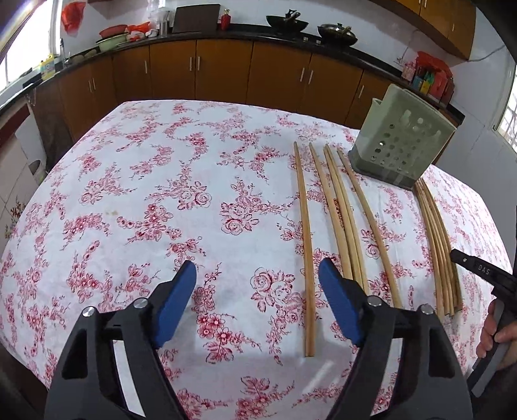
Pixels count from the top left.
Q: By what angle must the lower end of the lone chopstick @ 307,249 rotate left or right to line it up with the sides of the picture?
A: turn it 4° left
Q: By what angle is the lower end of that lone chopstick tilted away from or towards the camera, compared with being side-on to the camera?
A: 39° towards
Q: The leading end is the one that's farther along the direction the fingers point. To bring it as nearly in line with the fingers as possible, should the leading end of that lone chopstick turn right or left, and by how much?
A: turn it 5° left
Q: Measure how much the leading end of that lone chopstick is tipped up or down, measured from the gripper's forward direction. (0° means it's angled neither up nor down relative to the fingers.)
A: 35° up
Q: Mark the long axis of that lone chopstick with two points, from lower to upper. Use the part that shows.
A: 310,357 and 295,141
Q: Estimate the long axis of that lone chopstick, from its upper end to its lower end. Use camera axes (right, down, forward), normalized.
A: x=-0.07, y=0.77, z=-0.64
